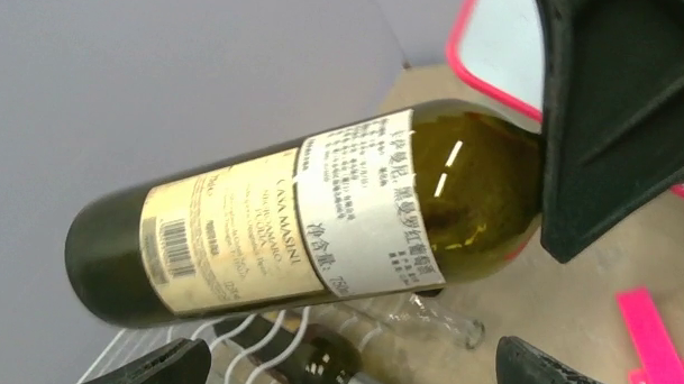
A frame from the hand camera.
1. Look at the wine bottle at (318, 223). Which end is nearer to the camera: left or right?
Right
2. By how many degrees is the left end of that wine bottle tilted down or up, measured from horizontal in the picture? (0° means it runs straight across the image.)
11 deg down
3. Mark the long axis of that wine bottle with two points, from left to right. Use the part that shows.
(67, 274) and (548, 176)
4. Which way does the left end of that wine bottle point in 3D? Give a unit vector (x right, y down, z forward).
x=-0.92, y=0.20, z=0.33
